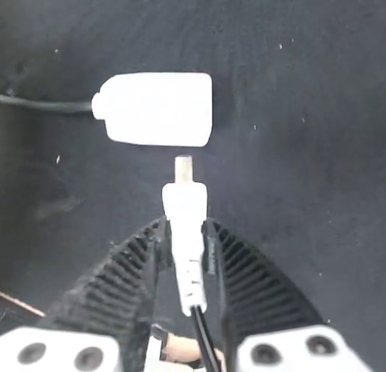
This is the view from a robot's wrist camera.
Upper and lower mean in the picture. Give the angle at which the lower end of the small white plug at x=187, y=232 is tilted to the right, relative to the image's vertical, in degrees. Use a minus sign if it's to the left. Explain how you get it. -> Ends: lower x=193, y=315; upper x=181, y=156
Result: 4
